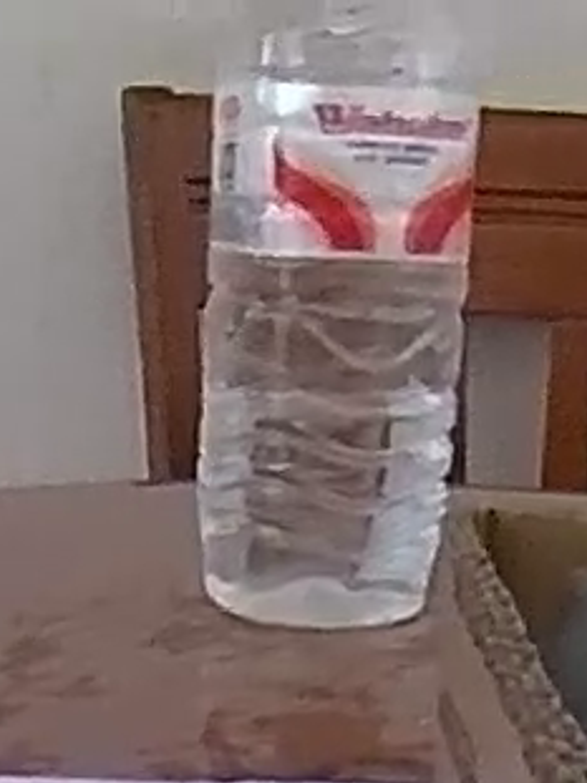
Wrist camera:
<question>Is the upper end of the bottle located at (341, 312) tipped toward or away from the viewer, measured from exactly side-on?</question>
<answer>toward</answer>
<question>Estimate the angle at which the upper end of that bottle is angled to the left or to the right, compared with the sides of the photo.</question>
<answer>4 degrees right</answer>
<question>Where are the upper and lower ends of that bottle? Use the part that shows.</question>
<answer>(363, 2) and (318, 628)</answer>
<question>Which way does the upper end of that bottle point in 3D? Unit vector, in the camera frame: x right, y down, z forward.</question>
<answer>(0.06, -0.98, -0.20)</answer>
